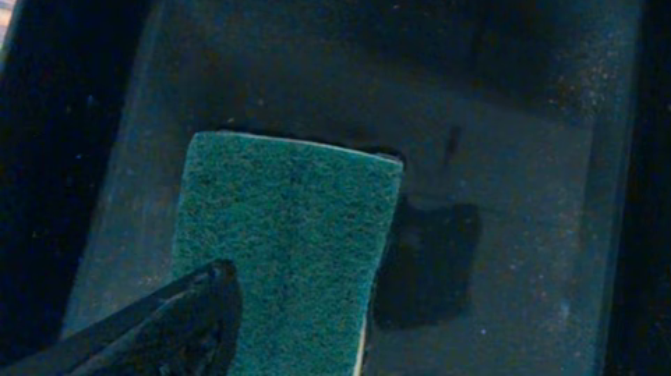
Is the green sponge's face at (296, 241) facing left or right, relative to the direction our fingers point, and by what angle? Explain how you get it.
Normal (right, down, forward): x=-0.01, y=0.08, z=-1.00
Fingers: x=0.21, y=-0.55, z=0.81
Result: Right by 15 degrees
